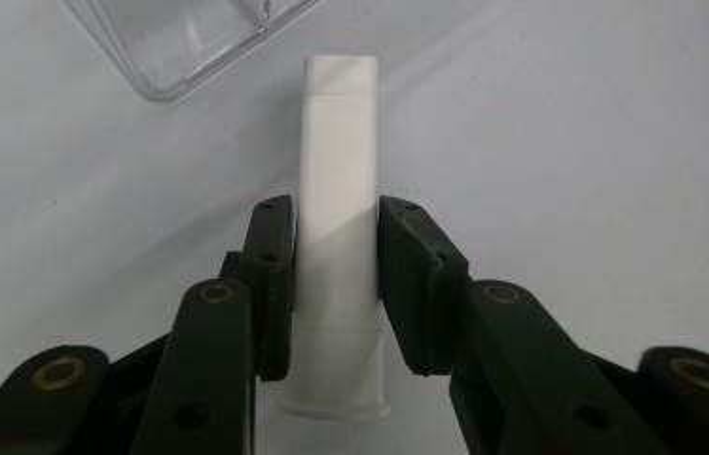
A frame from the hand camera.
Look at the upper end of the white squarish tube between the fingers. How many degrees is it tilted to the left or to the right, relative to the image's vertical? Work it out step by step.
Ends: upper (342, 55); lower (332, 419)
Result: To the right by 2 degrees.
